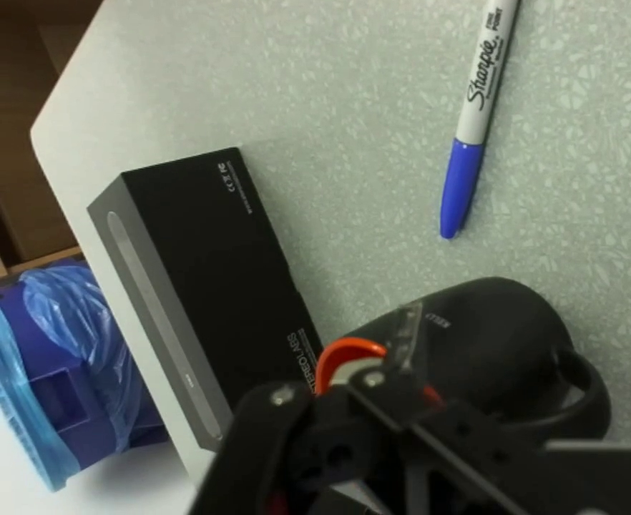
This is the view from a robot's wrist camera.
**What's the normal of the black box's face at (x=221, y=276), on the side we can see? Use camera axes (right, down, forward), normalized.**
x=0.51, y=-0.14, z=-0.85

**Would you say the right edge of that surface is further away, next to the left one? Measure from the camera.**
Yes

